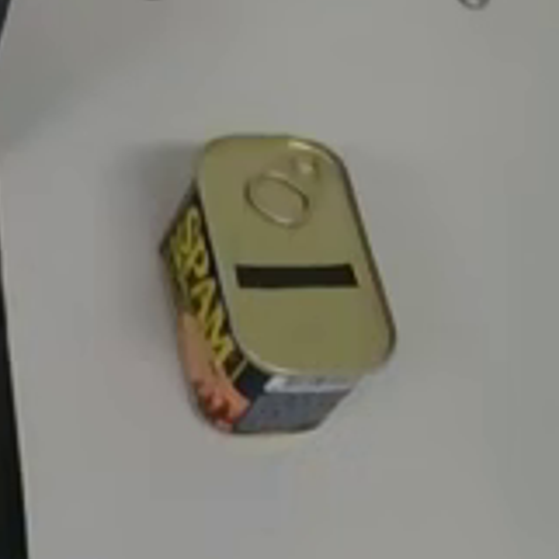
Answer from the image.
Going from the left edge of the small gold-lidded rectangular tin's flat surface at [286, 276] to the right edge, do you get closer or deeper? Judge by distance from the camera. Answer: Deeper.
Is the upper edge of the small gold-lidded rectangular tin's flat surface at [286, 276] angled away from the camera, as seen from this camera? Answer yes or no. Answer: Yes.
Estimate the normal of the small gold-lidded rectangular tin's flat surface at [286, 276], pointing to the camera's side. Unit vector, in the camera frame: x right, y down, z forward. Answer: x=0.34, y=-0.56, z=-0.75
